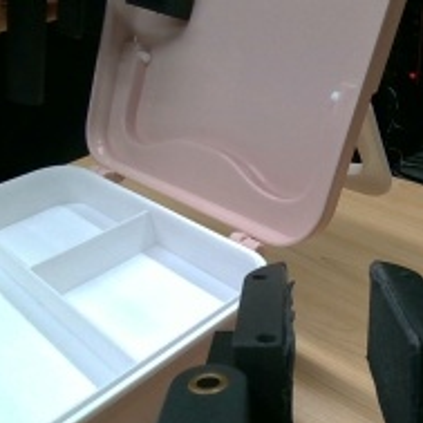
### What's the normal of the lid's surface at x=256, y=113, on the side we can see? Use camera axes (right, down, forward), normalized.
x=-0.71, y=-0.05, z=-0.70

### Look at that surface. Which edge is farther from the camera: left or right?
Left.

